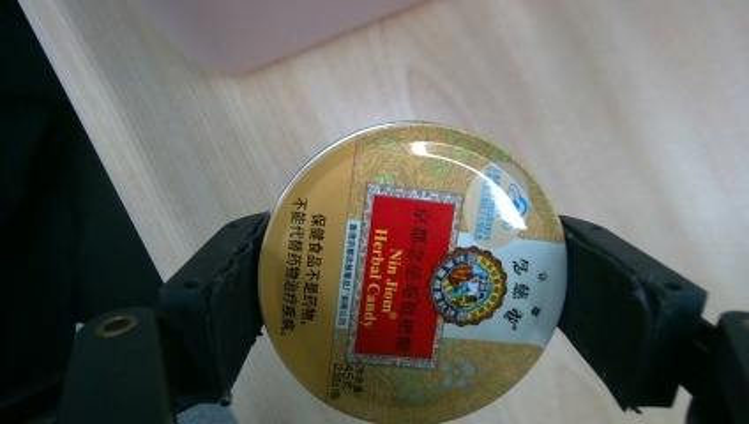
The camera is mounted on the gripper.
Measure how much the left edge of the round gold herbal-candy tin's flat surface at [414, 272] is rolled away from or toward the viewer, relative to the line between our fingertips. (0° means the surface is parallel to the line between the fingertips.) toward by 1°
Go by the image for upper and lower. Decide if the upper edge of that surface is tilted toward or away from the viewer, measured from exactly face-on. toward
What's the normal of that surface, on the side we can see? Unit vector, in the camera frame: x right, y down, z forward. x=0.03, y=0.12, z=-0.99
